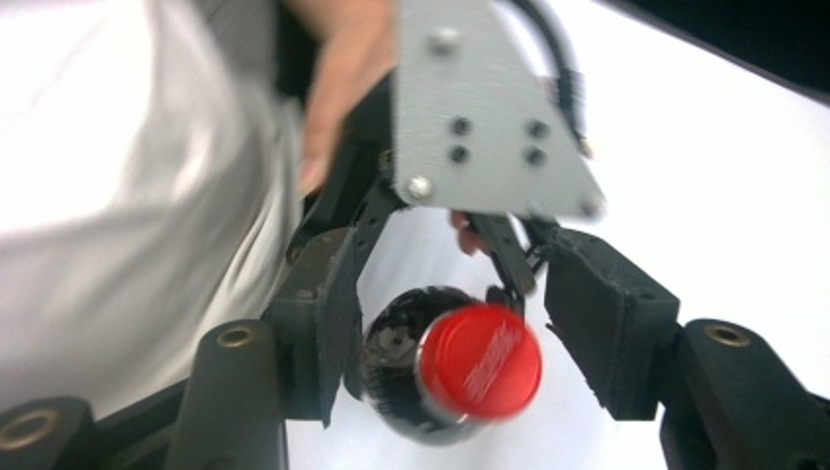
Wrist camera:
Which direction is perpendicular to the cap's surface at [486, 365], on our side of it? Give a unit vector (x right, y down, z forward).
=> [0.13, -0.26, -0.95]
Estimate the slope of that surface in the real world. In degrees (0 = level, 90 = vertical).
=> 4°.
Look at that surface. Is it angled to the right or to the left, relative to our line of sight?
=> Right.
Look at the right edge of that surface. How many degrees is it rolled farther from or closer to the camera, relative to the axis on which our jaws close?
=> Farther by 7°.
